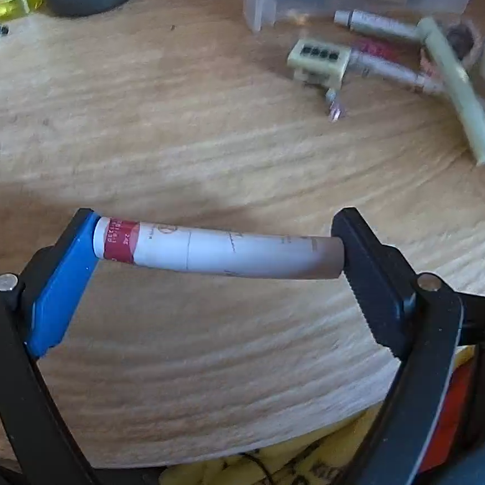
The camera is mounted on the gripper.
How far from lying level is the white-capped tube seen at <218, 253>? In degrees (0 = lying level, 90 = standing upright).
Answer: 1 degree
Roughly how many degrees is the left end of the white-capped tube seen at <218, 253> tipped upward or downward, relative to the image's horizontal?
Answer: 6 degrees upward
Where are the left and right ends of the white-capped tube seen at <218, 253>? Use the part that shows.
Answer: <93, 235> and <344, 259>
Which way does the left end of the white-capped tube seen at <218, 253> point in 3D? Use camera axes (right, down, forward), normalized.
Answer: (-0.99, -0.09, -0.05)
